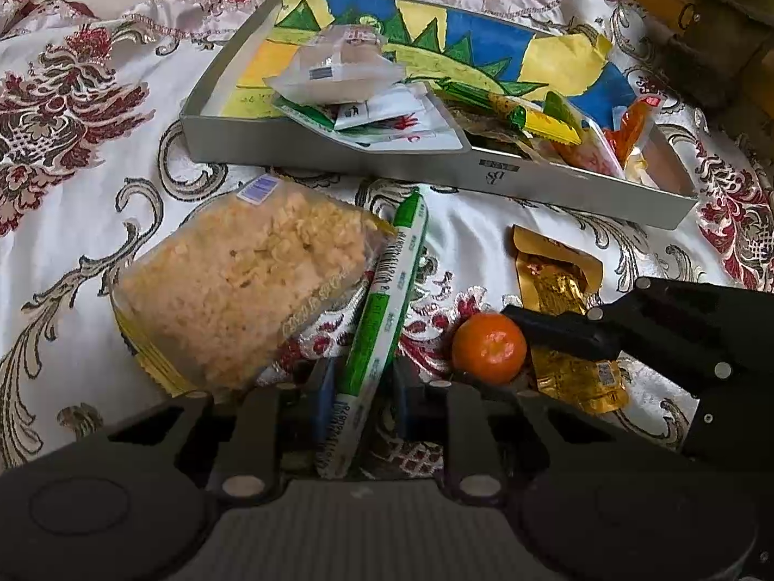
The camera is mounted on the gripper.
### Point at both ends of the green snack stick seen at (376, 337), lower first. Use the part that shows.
(328, 479) and (420, 193)

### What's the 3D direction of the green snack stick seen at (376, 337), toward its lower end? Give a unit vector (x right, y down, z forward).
(-0.24, 0.75, -0.61)

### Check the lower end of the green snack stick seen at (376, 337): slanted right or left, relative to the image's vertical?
Left.

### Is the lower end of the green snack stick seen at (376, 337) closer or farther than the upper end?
Closer.

